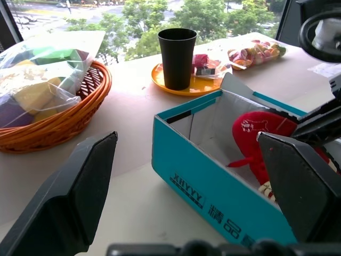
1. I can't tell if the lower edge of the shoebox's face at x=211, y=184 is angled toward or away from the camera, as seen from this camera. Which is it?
Away from the camera.
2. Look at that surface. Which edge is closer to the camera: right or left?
The right edge.
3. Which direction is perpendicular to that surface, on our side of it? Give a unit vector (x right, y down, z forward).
(-0.72, 0.34, -0.60)
